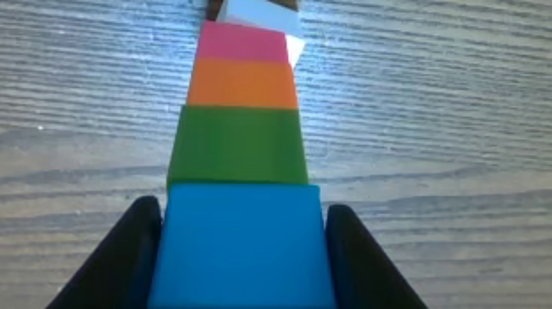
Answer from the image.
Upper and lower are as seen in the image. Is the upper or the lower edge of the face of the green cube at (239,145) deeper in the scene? upper
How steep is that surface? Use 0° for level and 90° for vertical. 90°
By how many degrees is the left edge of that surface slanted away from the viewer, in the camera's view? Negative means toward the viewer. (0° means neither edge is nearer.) -6
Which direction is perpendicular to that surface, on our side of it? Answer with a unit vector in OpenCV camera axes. x=0.08, y=-0.84, z=-0.54
